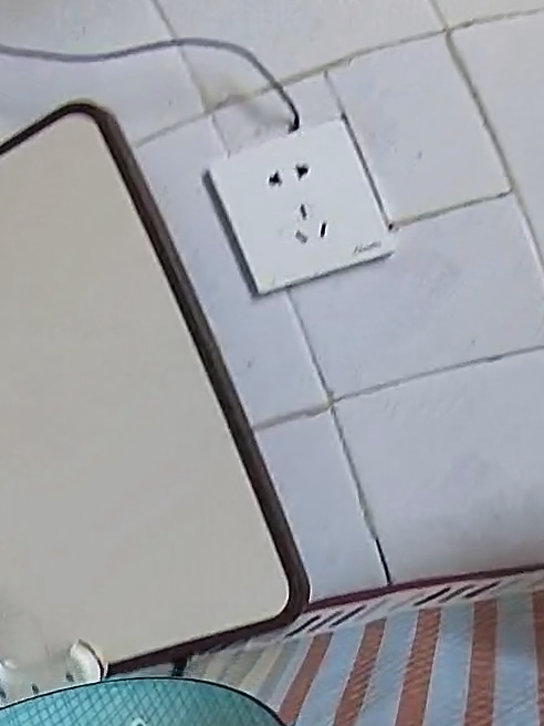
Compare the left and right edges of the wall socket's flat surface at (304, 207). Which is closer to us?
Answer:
Right.
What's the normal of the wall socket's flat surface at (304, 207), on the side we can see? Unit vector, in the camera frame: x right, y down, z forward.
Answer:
[-0.23, 0.11, -0.97]
